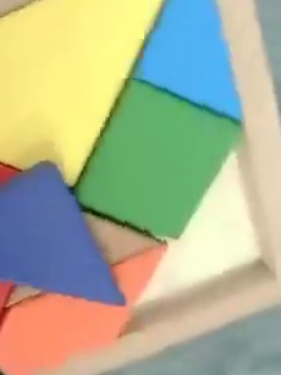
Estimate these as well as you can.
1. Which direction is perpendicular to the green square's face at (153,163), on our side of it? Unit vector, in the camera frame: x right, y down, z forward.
[0.38, 0.27, -0.88]
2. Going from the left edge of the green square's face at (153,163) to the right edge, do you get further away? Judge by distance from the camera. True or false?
True.
